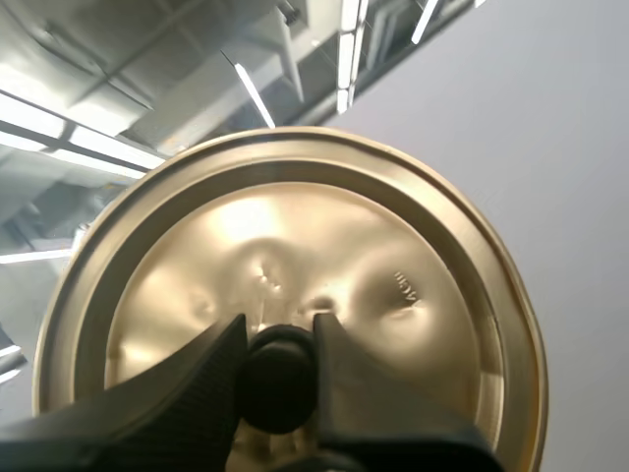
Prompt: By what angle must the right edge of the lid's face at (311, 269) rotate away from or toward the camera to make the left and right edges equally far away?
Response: turn it away from the camera by 5°

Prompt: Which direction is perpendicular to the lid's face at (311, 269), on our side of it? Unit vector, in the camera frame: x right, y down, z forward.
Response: [-0.09, -0.12, -0.99]

